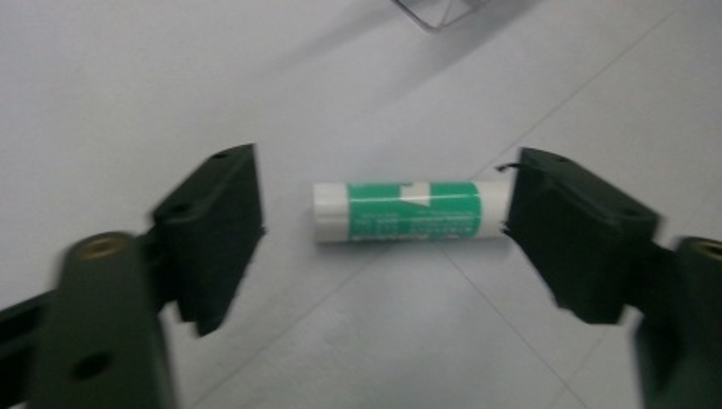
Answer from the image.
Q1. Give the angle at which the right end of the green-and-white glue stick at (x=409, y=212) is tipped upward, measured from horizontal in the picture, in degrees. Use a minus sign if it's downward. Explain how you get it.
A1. Ends: right (x=510, y=208); left (x=314, y=215)
Result: 2

